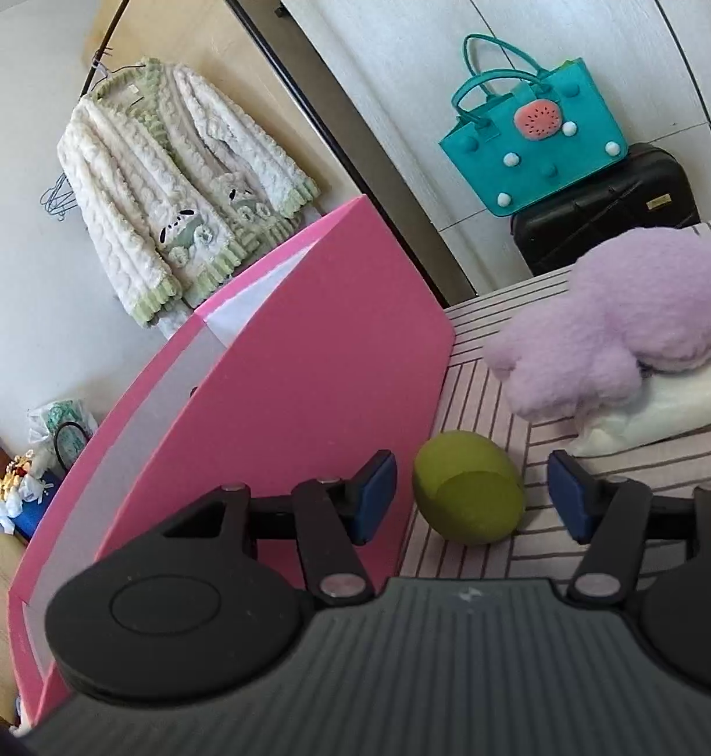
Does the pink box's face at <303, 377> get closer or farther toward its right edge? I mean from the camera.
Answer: Farther.
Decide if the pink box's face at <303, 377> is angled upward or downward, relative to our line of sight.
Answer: Up.
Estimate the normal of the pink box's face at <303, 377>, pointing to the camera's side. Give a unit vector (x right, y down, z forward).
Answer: (0.74, -0.26, -0.63)
